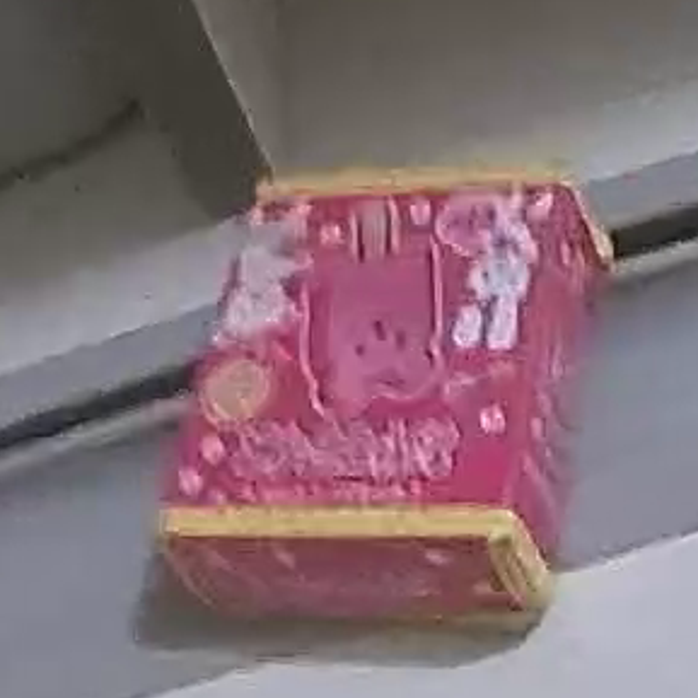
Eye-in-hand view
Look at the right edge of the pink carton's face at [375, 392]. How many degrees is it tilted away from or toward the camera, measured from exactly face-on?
Toward the camera by 22 degrees
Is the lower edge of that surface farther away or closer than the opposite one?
Closer
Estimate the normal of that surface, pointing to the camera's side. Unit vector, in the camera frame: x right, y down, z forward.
x=-0.32, y=-0.56, z=-0.76
